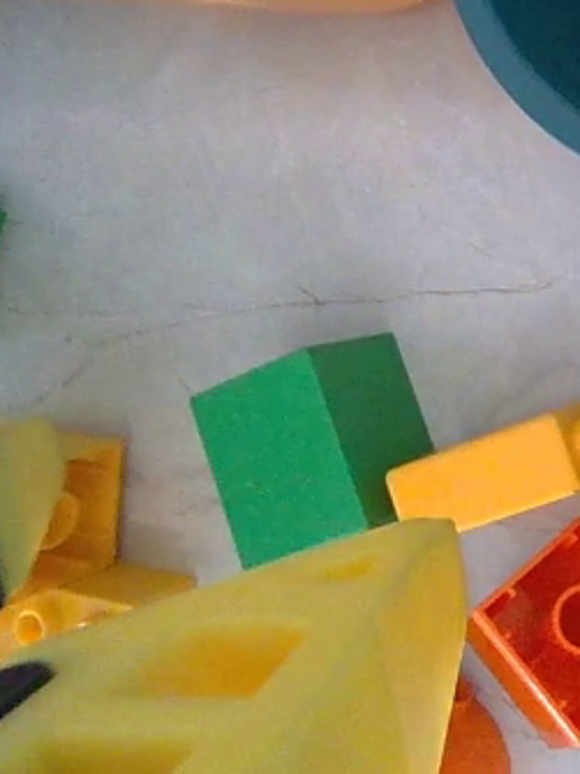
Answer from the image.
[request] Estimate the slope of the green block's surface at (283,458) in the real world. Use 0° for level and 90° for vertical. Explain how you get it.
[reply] Normal (right, down, forward): (-0.61, 0.13, -0.78)
Up: (-0.62, 0.15, -0.77)
Result: 2°.
